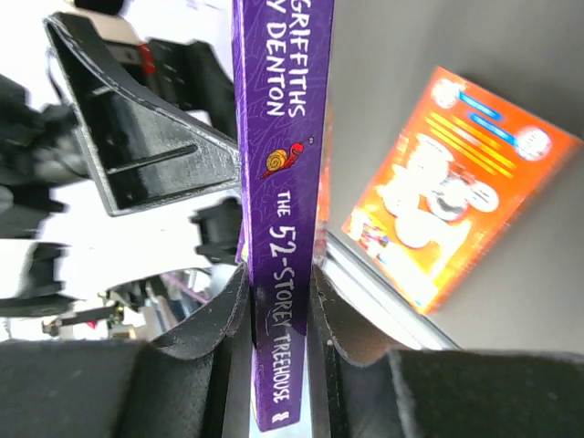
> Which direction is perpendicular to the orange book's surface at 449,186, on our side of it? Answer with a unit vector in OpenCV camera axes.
(-0.81, 0.03, -0.58)
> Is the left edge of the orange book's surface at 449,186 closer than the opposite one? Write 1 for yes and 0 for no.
0
